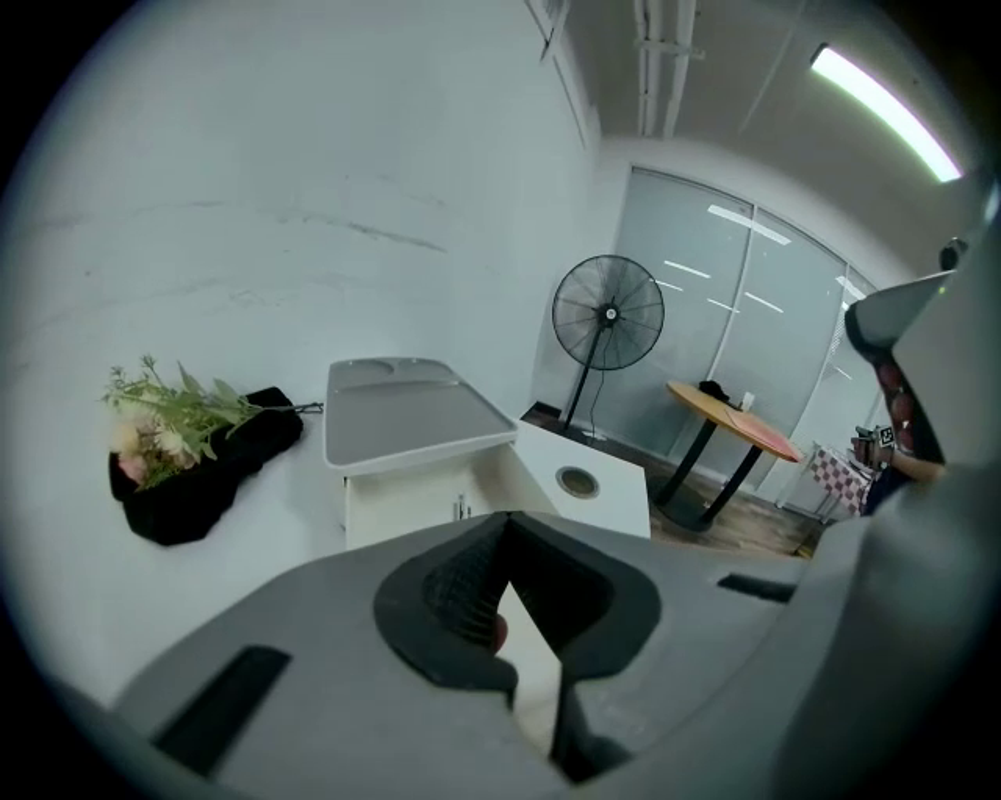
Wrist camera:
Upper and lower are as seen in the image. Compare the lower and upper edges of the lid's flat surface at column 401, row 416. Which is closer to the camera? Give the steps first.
Normal (right, down, forward): (0.20, -0.89, -0.41)
Result: lower

